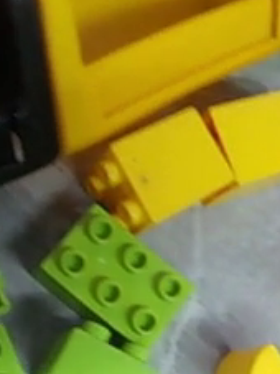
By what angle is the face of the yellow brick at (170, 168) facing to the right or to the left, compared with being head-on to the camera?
right by 24 degrees
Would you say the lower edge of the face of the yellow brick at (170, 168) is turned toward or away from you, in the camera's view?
toward
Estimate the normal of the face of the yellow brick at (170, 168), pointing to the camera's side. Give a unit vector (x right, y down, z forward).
(0.35, -0.26, -0.90)
